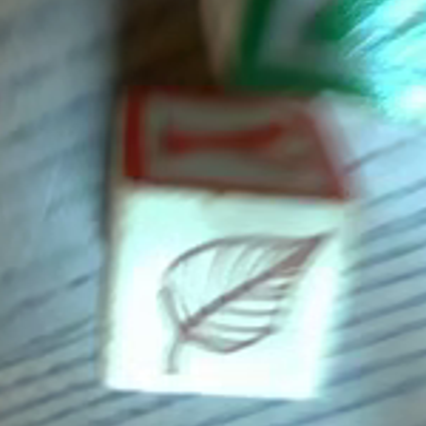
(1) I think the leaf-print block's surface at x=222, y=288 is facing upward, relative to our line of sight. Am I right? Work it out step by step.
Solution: Normal (right, down, forward): (0.06, 0.48, -0.87)
Result: no
